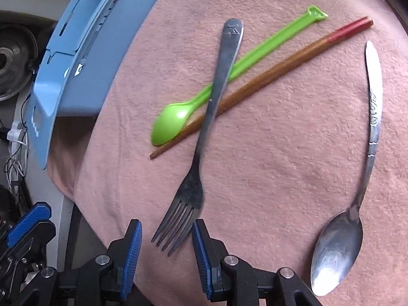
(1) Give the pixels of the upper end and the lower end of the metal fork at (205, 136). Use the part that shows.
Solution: (233, 18) and (167, 255)
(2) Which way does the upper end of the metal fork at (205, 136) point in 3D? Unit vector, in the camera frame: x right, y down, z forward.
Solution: [0.28, -0.95, -0.10]
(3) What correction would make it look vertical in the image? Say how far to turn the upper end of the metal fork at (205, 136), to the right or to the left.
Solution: Turn it left by 16 degrees
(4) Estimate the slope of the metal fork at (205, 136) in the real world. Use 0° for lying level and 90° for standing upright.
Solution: 0 degrees
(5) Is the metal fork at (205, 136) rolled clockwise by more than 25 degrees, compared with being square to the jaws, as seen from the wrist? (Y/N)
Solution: N
